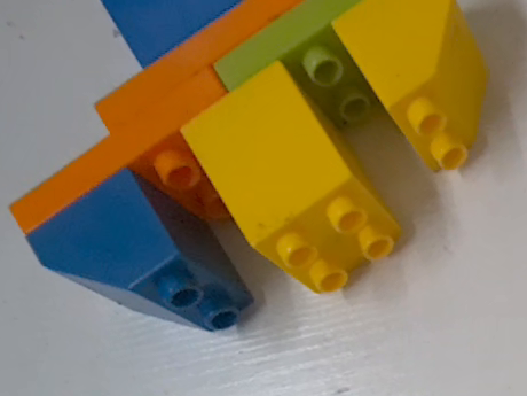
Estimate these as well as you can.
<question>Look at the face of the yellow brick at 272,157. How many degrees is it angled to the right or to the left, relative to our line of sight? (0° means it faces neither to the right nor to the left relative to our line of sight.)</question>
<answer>Left by 31°.</answer>
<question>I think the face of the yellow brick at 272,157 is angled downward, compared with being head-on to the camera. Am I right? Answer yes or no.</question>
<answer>No.</answer>
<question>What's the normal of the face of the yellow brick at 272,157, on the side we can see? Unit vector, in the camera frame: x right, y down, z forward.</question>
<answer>(-0.49, -0.39, -0.78)</answer>
